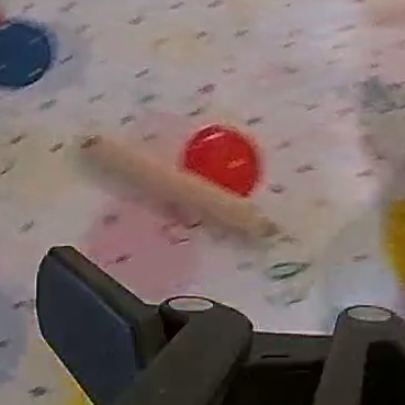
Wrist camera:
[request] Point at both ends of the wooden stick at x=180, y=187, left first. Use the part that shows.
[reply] x=80, y=141 and x=279, y=234
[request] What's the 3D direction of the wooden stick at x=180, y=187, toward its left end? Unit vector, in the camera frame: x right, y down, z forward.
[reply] x=-0.90, y=-0.42, z=0.03
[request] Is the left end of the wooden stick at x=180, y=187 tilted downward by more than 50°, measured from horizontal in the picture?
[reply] no
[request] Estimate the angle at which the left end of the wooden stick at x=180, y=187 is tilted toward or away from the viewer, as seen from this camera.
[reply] 4° away
